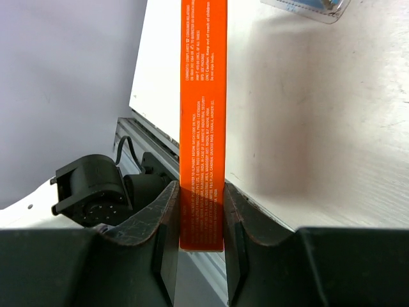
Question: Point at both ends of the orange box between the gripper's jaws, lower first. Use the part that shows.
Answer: column 203, row 250 and column 203, row 0

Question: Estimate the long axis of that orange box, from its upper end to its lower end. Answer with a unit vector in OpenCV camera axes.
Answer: [0.00, 1.00, 0.04]

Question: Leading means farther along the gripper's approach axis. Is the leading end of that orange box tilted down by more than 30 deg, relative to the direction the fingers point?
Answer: No

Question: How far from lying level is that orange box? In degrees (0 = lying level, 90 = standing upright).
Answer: 4 deg

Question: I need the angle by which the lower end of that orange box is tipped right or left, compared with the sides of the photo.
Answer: 0 deg

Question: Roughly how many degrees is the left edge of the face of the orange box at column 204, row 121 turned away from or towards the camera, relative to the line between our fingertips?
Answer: Away from the camera by 1 deg

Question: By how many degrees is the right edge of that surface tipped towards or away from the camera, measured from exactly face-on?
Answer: Towards the camera by 1 deg

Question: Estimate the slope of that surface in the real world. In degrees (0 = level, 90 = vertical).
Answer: 53 deg

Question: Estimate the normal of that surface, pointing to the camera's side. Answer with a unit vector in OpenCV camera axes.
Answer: [-0.01, 0.04, -1.00]

